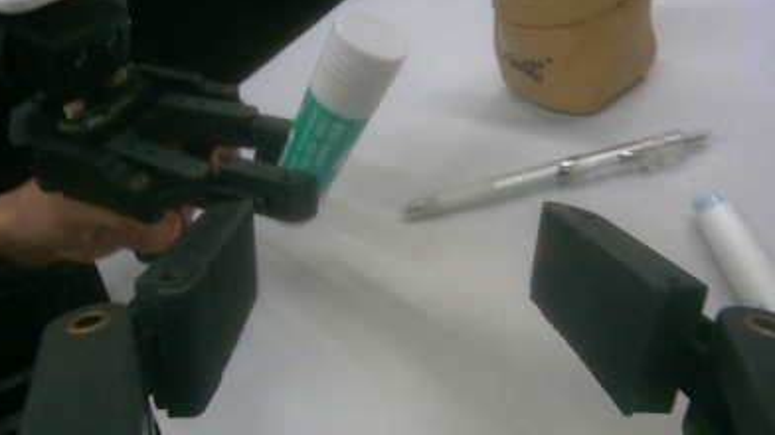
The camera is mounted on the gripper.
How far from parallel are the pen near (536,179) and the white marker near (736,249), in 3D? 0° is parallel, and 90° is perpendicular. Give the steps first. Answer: Ends: left (401,212); right (710,136)
Axis, right to left (right, down, forward): [-0.93, 0.23, 0.29]
Other ends: upper (706,194); lower (770,310)
Other axis, lower to upper: [0.11, -0.76, 0.64]
Result: 85 degrees
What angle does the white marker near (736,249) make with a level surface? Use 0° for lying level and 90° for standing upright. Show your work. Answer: Ends: upper (706,194); lower (770,310)
Axis, lower to upper (right, down, forward): [0.11, -0.76, 0.64]
Up: [-0.36, -0.65, -0.67]
Result: 1 degree
